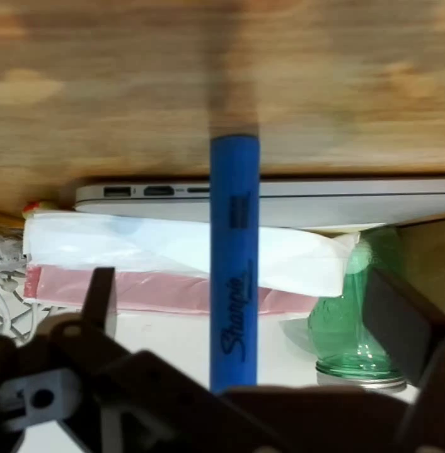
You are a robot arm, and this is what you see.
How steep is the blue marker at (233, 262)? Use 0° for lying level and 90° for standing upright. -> 82°
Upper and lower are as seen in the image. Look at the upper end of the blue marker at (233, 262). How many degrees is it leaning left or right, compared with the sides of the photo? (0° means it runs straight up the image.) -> 1° right
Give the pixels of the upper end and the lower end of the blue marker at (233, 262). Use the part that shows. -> (236, 135) and (231, 394)
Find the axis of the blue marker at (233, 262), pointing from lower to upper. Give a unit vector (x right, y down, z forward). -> x=0.02, y=-1.00, z=-0.02
